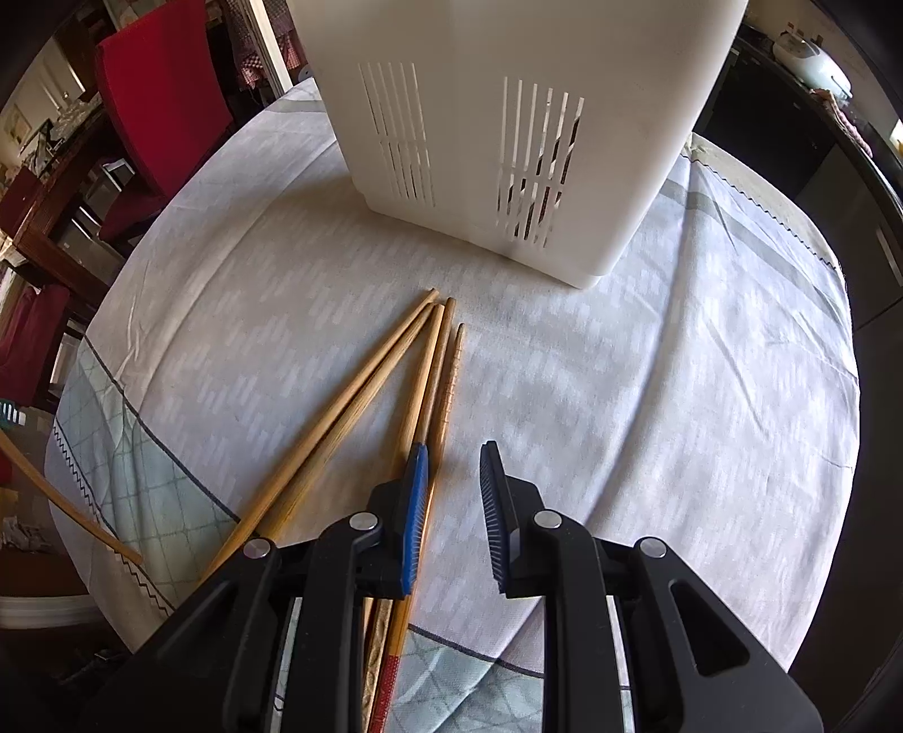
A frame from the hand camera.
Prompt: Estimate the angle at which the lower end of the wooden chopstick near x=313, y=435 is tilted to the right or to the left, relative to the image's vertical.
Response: left by 38 deg

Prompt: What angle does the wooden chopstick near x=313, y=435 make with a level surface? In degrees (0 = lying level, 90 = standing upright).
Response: 0 deg

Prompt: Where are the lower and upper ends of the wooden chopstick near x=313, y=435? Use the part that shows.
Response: x=205, y=585 and x=436, y=290

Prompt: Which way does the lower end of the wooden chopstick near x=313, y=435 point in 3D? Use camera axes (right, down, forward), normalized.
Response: x=-0.61, y=0.76, z=-0.23

